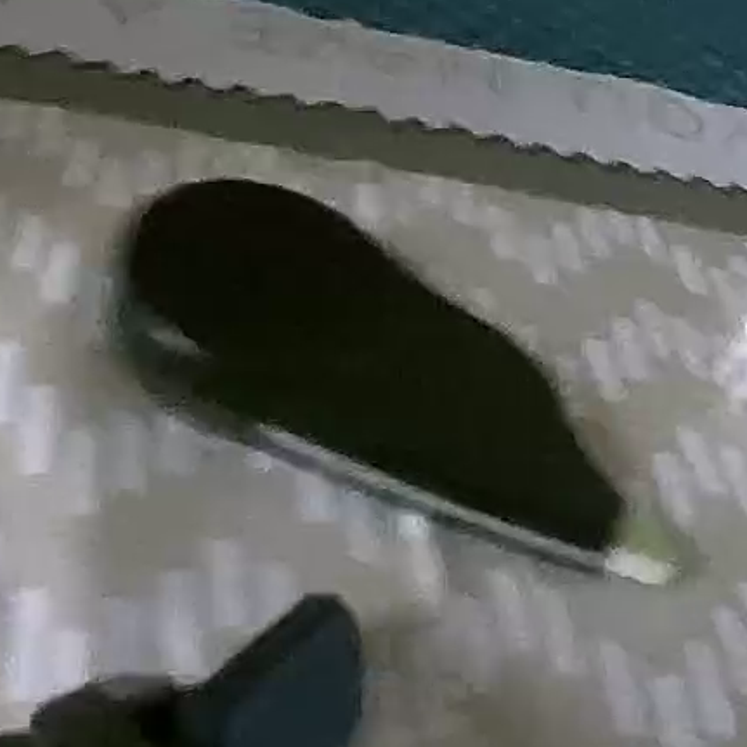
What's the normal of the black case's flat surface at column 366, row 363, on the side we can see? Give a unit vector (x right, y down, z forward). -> x=0.28, y=-0.66, z=-0.70
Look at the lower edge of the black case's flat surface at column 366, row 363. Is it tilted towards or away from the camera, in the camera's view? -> towards
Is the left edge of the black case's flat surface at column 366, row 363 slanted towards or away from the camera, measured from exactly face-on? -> towards
